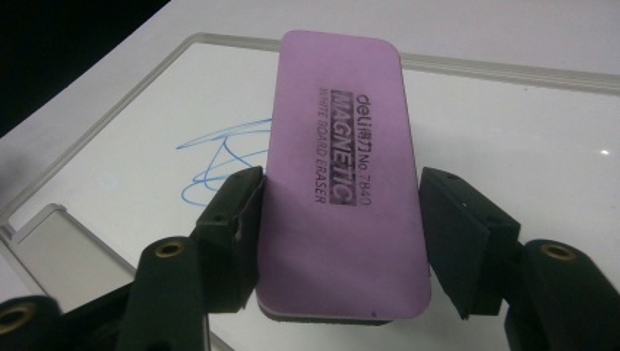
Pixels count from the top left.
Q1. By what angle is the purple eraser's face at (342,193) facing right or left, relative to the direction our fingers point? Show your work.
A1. Normal (right, down, forward): [0.05, -0.41, -0.91]
Fingers: [-0.01, -0.31, 0.95]
Result: 3° right

